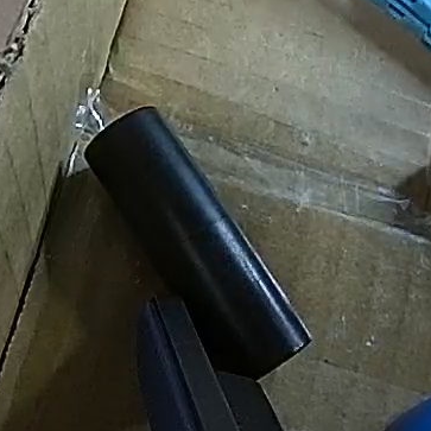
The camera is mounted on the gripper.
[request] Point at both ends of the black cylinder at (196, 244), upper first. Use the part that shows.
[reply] (115, 118) and (274, 371)
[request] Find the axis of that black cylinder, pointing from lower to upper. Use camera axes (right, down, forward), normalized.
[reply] [-0.54, -0.83, 0.11]
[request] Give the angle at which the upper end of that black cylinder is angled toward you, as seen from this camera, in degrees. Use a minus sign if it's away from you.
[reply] -5
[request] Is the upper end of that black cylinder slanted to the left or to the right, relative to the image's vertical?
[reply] left
